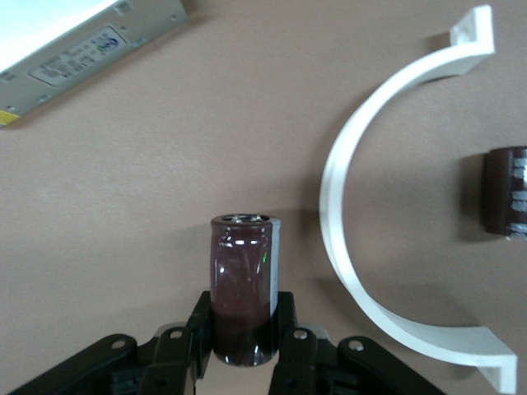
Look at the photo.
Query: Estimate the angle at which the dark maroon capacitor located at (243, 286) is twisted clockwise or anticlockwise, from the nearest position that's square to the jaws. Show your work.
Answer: Ends: upper (241, 214); lower (245, 366)
Axis, lower to upper (right, down, forward): (-0.02, -1.00, -0.03)
Fingers: (0.01, -0.08, 1.00)
Result: 0°
